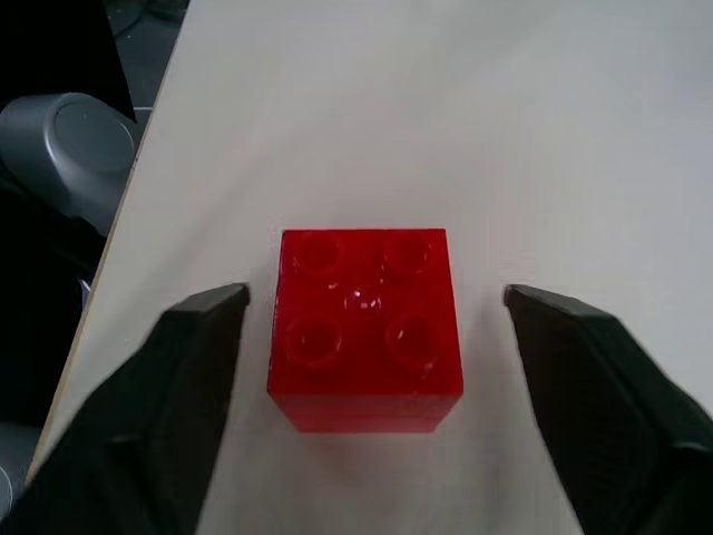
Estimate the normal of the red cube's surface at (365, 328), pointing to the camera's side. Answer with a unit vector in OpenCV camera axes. (-0.01, -0.46, -0.89)
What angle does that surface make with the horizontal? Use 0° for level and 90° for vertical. 4 degrees
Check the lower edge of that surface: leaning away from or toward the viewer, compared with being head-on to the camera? Toward
